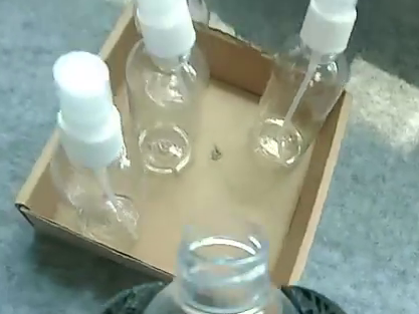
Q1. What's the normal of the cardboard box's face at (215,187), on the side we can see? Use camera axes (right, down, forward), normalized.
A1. (0.11, -0.44, -0.89)

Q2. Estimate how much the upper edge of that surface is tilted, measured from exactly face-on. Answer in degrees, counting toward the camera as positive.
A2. -22

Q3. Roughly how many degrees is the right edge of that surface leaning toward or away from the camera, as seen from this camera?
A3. Away by 8 degrees

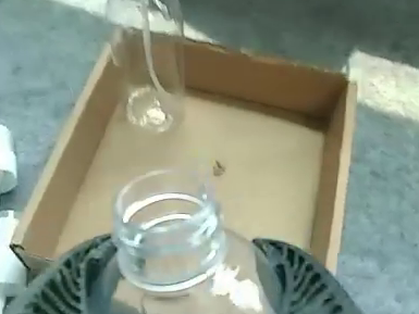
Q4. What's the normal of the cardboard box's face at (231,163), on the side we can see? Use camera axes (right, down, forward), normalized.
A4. (0.05, -0.51, -0.86)

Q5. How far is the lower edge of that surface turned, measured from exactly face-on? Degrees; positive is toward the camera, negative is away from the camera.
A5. 30

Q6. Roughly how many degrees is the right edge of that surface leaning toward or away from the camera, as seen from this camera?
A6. Away by 6 degrees

